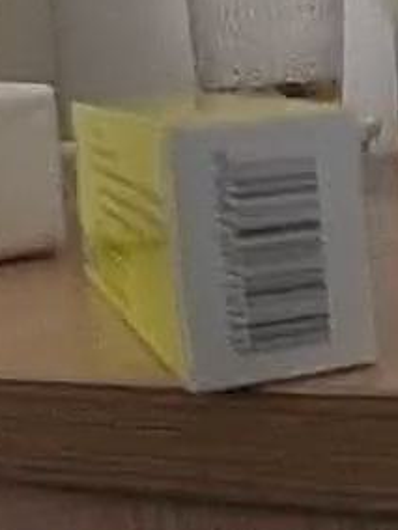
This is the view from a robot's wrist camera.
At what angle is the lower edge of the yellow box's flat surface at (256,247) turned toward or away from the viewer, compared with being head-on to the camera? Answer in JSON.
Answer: {"direction": "away", "degrees": 7}
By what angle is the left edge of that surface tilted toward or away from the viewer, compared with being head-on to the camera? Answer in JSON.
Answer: {"direction": "toward", "degrees": 13}
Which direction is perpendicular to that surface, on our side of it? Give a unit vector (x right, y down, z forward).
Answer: x=0.19, y=0.13, z=-0.97
